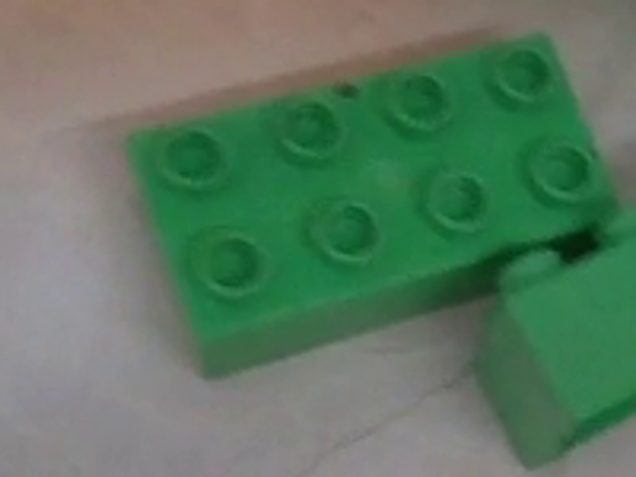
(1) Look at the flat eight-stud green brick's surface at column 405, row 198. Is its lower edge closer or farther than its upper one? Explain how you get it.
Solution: Normal (right, down, forward): x=0.03, y=-0.39, z=-0.92
Result: Closer
